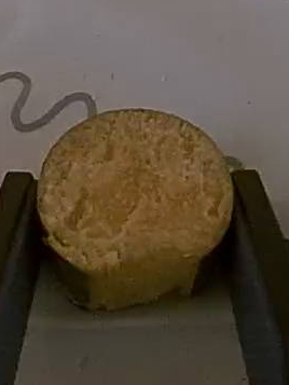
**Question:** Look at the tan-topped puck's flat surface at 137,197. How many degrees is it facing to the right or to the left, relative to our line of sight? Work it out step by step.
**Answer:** Normal (right, down, forward): (-0.01, -0.39, -0.92)
Result: 1° left

